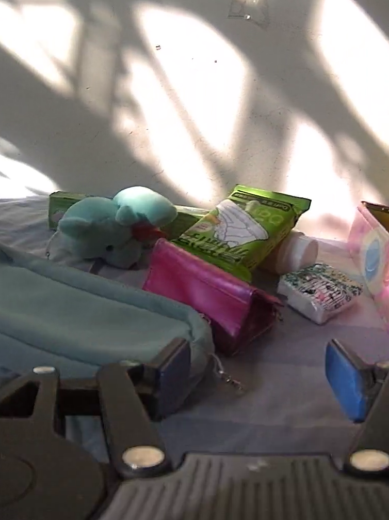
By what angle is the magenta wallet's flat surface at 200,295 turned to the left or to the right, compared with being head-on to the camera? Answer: To the left by 36 deg.
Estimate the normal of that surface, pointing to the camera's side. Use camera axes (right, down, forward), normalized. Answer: (-0.60, -0.06, -0.80)
